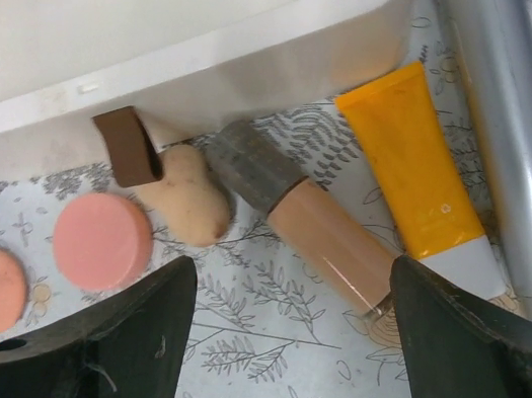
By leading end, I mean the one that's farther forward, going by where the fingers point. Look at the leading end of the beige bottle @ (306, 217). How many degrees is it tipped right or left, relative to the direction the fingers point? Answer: Left by 48 degrees
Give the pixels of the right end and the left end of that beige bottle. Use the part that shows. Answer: (394, 304) and (219, 131)
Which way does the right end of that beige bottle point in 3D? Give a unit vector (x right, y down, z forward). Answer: [0.69, 0.69, -0.22]
